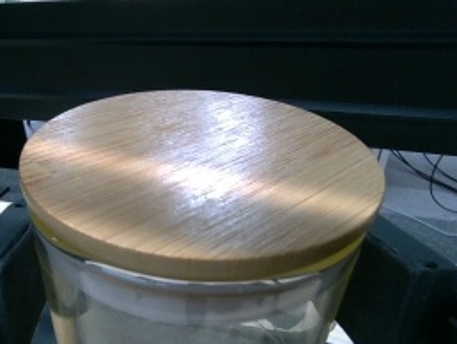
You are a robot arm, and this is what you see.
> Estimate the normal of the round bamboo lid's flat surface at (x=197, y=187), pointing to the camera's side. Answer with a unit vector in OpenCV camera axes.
(0.13, -0.84, -0.52)
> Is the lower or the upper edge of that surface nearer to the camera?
Lower
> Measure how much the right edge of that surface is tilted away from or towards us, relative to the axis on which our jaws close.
0 degrees
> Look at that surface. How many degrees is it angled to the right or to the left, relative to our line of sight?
Right by 9 degrees
